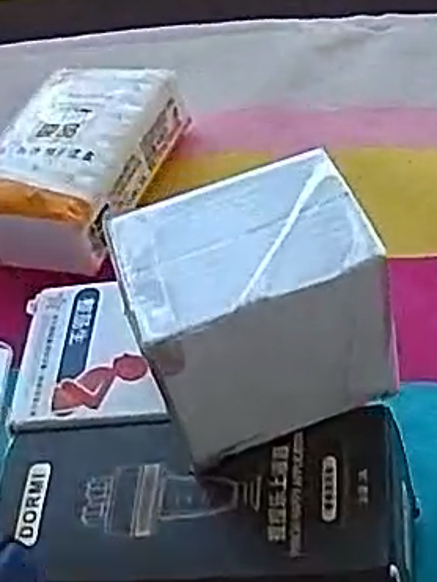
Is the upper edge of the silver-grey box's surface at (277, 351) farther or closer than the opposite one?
closer

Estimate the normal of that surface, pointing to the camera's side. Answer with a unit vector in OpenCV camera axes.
(0.25, 0.67, -0.70)

